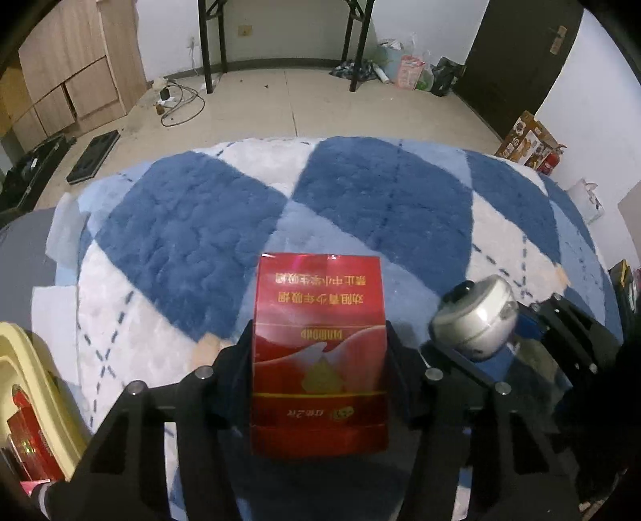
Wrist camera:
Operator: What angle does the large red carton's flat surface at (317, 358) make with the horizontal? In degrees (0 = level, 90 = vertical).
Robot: 4°.
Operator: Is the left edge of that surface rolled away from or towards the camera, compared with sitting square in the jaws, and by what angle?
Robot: Towards by 2°.
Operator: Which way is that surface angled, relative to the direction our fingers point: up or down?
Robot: Up.
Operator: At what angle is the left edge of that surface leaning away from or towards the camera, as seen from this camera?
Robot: Towards by 4°.
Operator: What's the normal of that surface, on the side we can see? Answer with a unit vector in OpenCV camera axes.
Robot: x=0.07, y=-0.43, z=-0.90
